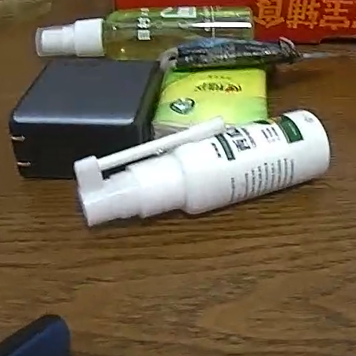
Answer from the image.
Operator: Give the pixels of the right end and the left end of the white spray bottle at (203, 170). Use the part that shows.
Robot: (330, 143) and (77, 199)
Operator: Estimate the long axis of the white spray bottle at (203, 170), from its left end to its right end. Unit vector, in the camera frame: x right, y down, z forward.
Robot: (0.96, -0.22, 0.16)
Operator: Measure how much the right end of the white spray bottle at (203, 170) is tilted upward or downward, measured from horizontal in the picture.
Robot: 13 deg up.
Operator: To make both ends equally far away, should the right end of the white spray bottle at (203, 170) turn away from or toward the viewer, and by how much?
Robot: Turn it 13 deg toward the viewer.
